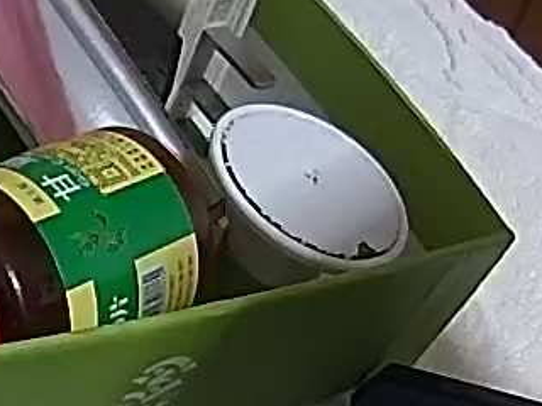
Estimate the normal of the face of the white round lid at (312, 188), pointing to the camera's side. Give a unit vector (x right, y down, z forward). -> [0.43, -0.68, -0.59]
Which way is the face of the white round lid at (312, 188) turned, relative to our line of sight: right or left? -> Right
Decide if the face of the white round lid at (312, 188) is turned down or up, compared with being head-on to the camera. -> Up
